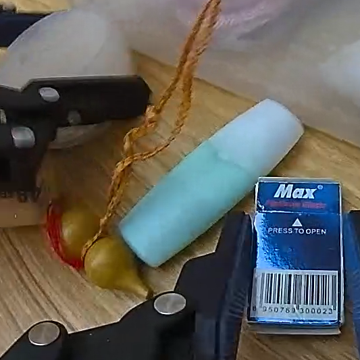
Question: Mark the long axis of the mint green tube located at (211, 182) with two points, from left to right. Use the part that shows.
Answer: (132, 253) and (290, 110)

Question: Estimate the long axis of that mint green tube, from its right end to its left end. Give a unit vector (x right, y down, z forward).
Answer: (-0.74, 0.66, -0.13)

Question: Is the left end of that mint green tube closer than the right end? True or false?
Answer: true

